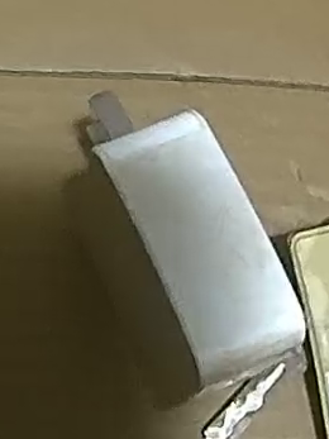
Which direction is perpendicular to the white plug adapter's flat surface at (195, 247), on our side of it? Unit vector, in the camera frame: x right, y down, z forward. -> [0.18, -0.38, -0.91]
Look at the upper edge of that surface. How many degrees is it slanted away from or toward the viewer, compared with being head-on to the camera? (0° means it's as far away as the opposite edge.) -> away by 21°
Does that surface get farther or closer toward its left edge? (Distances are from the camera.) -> closer
